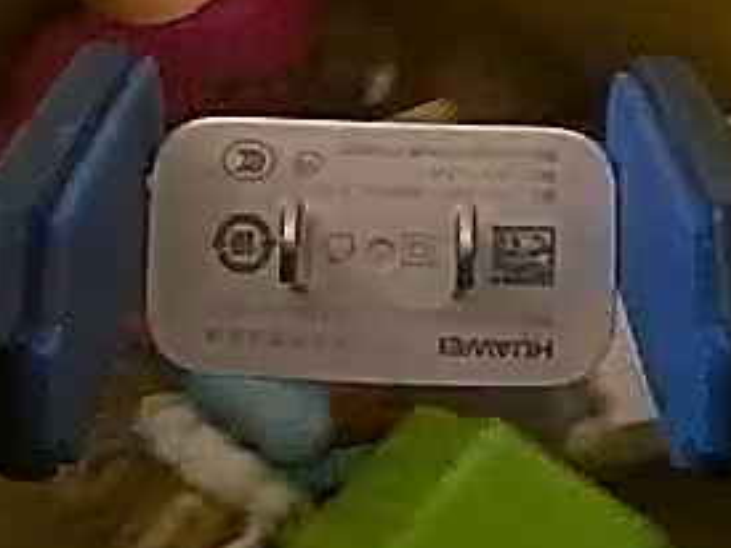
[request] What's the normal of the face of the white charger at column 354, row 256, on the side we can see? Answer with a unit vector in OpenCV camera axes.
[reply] x=-0.02, y=0.24, z=-0.97
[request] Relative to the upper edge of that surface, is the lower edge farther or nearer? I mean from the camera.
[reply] Farther
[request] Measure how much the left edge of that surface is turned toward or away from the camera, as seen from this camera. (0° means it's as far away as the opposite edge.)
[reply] Away from the camera by 1 degree
